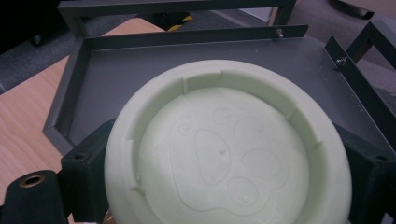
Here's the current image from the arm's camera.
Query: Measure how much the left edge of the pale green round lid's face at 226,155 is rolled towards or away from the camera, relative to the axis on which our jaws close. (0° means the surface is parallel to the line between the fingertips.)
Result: 1° towards.
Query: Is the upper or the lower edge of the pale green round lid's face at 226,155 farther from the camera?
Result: Upper.
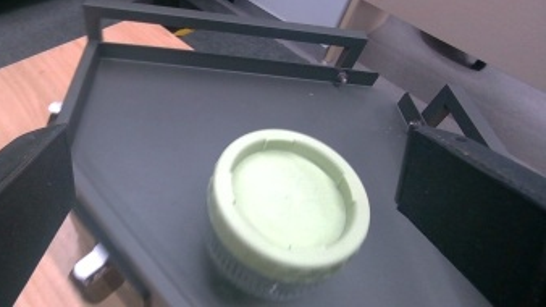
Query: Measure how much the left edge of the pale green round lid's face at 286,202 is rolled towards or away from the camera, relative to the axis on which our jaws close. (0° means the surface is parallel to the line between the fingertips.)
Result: 7° towards.
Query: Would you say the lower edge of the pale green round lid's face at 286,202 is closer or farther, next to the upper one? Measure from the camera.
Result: Closer.
